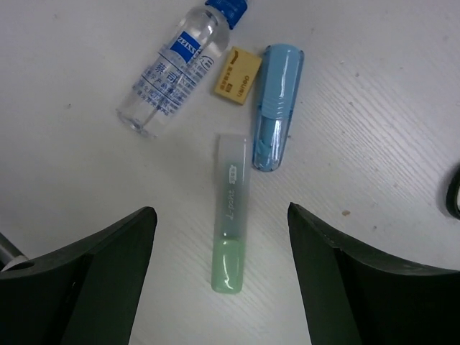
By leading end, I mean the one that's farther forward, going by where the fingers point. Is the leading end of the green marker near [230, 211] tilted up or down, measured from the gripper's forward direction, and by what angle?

up by 46°

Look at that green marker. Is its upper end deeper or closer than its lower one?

closer

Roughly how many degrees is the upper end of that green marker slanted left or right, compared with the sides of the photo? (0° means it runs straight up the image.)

right by 2°

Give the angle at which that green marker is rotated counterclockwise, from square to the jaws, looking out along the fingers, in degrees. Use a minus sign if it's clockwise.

-4

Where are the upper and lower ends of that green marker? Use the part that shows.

[234, 135] and [227, 293]

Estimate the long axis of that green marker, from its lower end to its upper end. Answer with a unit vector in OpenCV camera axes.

(0.04, -0.99, -0.11)

